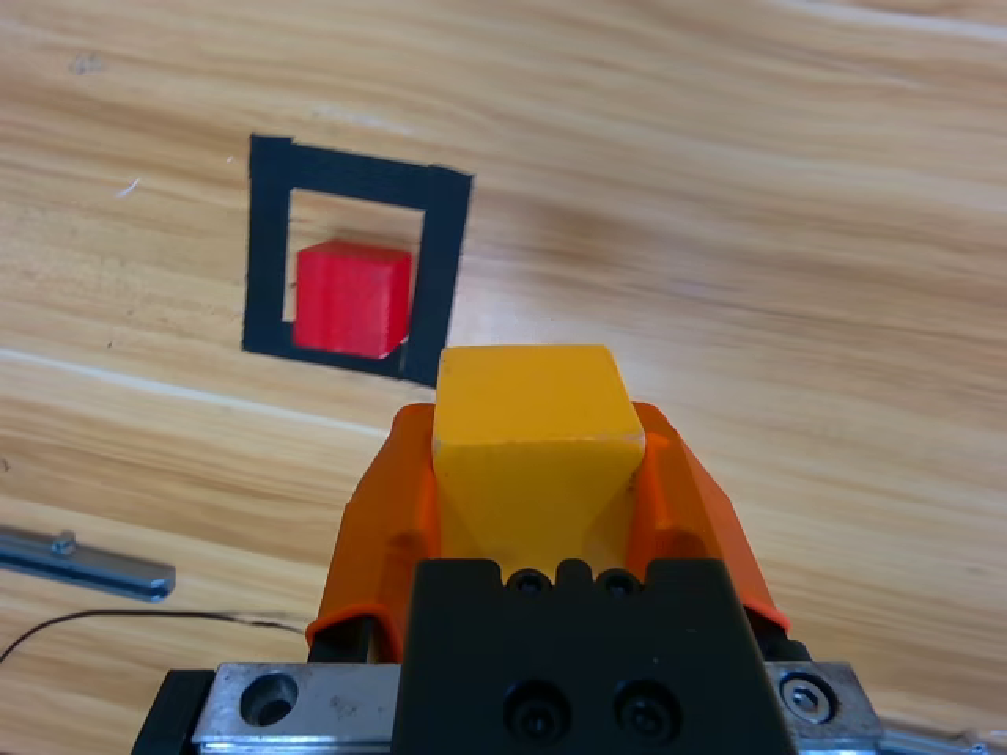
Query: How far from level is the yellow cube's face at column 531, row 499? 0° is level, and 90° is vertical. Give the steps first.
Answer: Normal (right, down, forward): [0.05, 0.47, -0.88]
Up: [-0.10, 0.31, -0.95]
Result: 13°
